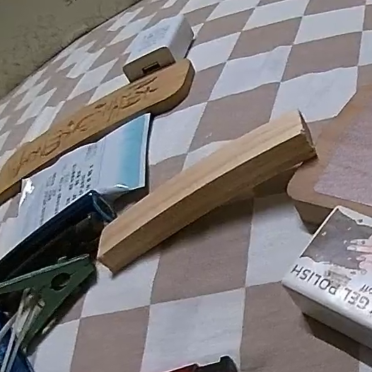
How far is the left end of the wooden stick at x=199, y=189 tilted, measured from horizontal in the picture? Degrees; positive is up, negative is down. -33
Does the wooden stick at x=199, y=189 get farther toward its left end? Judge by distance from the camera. yes
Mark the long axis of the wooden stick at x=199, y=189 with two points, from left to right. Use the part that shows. x=99, y=261 and x=307, y=128
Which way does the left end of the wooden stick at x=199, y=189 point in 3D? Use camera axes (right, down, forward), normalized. x=-0.79, y=0.48, z=0.37
